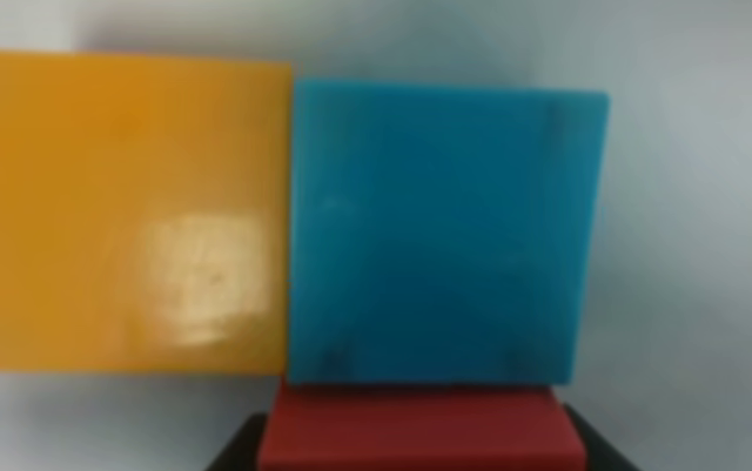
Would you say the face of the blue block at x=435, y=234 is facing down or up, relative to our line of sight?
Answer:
Down
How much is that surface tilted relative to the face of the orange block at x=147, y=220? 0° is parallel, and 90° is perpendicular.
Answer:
3 degrees
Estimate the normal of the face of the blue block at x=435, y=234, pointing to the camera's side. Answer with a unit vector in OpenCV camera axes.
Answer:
x=0.06, y=0.16, z=-0.98
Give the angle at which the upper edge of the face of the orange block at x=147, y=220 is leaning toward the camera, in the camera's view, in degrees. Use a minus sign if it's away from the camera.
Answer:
6
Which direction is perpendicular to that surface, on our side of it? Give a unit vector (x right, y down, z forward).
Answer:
x=0.07, y=0.11, z=-0.99
